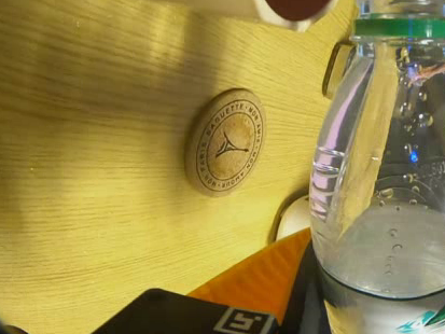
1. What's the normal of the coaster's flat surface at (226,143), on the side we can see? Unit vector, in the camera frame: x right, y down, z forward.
x=0.72, y=0.24, z=-0.65
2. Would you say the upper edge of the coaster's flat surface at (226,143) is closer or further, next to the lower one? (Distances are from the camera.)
closer
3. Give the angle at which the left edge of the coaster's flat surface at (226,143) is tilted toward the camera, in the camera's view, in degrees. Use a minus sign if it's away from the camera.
48
